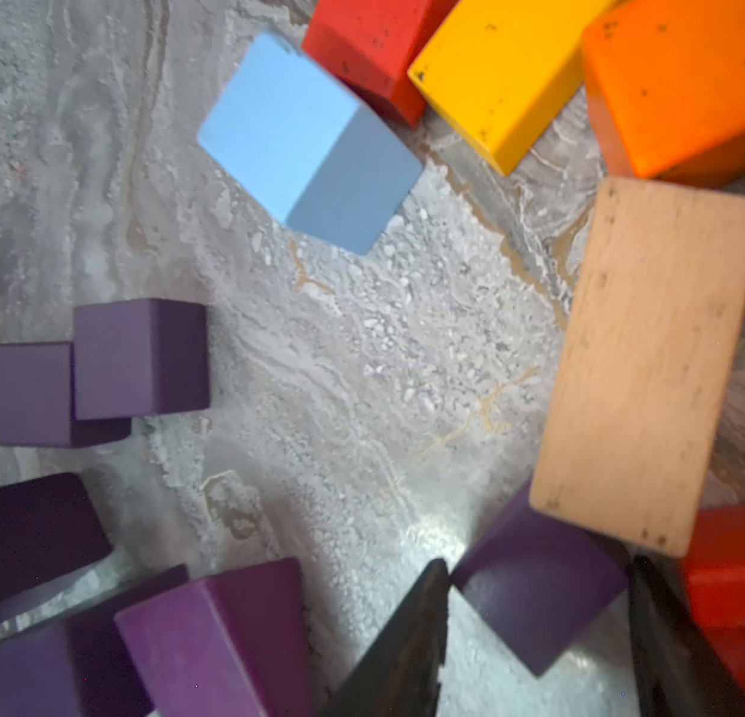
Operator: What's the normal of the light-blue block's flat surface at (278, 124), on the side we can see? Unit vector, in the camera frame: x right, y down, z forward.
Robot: x=-0.55, y=0.02, z=-0.84
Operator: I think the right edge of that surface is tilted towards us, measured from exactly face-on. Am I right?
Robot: Yes
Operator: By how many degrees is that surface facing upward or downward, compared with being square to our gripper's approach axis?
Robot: Up by 26°
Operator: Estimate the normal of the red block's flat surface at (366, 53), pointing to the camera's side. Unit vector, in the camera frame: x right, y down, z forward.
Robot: x=-0.55, y=0.04, z=-0.83
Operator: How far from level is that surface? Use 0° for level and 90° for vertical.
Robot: 2°
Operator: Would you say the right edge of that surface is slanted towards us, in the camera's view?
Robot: Yes
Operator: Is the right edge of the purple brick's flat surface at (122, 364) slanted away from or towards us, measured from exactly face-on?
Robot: Towards
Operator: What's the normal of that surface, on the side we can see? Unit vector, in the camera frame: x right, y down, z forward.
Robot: x=-0.54, y=0.01, z=-0.84
